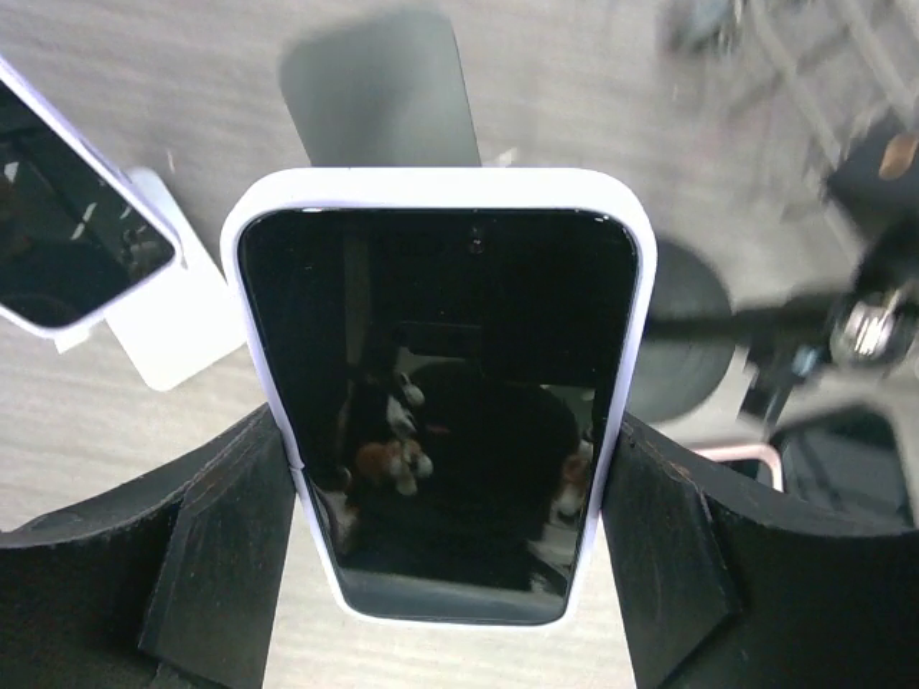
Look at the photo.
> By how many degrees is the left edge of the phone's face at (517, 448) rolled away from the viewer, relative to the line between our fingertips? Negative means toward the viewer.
5
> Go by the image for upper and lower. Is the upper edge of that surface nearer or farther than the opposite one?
nearer
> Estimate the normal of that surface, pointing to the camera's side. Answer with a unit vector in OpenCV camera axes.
[-0.09, 0.61, -0.79]
